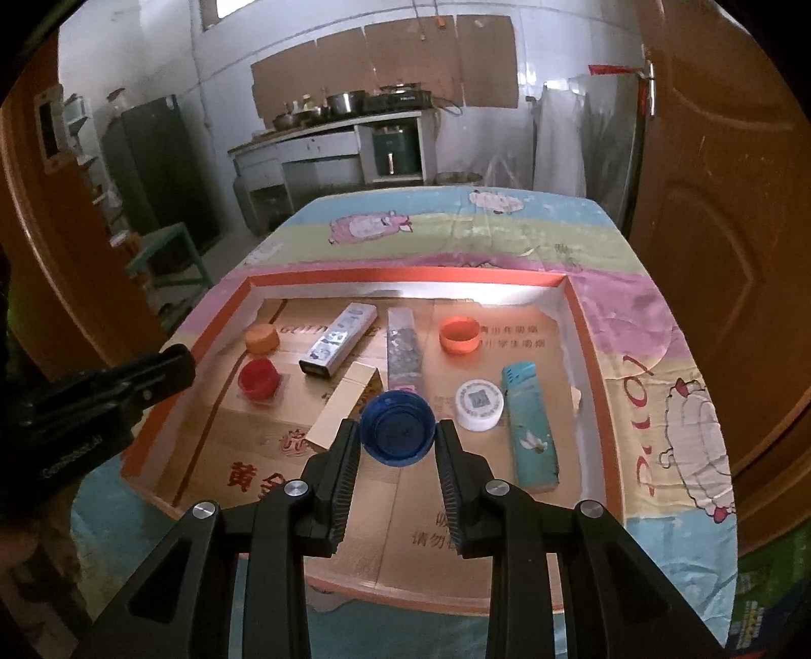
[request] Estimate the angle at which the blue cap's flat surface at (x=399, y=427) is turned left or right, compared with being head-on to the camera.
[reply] 1° left.
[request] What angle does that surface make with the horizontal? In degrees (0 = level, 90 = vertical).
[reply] 26°.
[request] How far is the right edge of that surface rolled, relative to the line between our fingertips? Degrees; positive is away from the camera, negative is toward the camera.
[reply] -1
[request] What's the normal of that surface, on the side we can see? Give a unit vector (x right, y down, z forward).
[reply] x=0.00, y=-0.39, z=-0.92
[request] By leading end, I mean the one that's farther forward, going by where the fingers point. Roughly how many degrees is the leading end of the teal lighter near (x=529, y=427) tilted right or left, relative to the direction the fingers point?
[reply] 3° right.
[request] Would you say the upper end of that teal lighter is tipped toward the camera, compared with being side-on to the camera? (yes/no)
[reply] No.
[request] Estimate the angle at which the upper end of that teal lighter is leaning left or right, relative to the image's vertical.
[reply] 9° left.
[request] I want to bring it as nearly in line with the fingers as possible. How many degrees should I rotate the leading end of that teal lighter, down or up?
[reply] Turn it 35° down.
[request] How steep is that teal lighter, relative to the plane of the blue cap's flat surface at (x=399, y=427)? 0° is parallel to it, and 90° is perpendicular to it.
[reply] 20°.
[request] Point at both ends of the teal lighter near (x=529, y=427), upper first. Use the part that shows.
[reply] (x=516, y=362) and (x=538, y=492)
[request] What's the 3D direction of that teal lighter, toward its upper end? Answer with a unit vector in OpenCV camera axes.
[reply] x=0.04, y=-0.73, z=0.68
